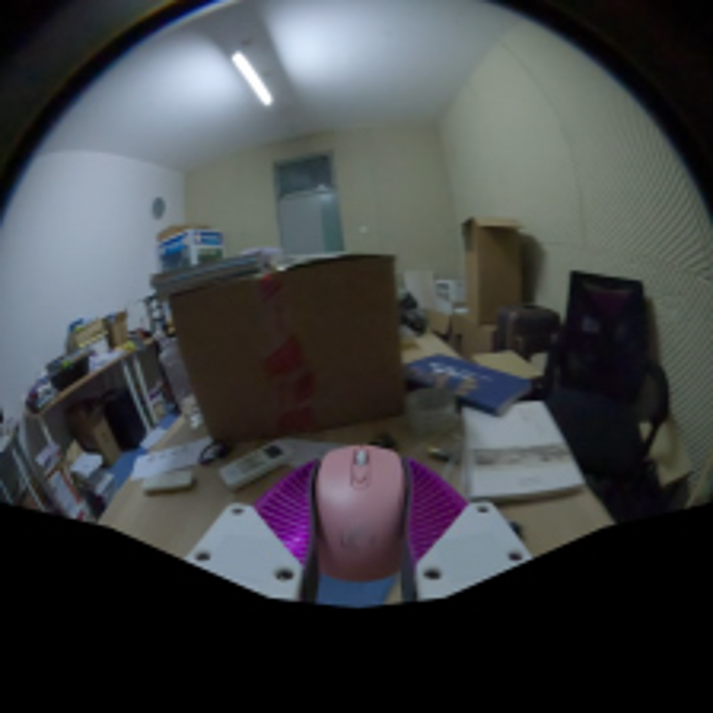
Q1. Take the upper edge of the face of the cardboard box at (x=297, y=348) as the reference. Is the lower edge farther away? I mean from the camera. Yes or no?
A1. yes

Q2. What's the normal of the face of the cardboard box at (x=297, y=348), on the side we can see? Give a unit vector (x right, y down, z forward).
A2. (0.14, 0.32, -0.94)

